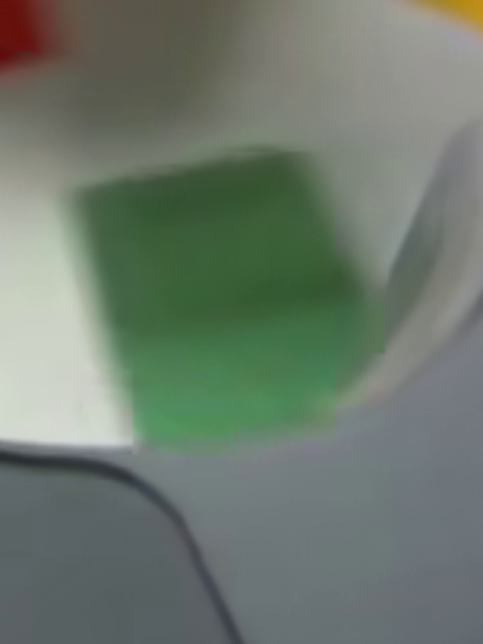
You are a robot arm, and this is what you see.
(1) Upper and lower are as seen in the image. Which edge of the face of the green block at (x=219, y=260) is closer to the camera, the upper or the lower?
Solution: Lower.
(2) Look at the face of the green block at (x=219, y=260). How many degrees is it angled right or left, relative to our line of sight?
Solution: 8° left.
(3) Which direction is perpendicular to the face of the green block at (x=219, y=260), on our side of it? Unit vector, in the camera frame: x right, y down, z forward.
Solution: x=-0.09, y=-0.69, z=-0.72
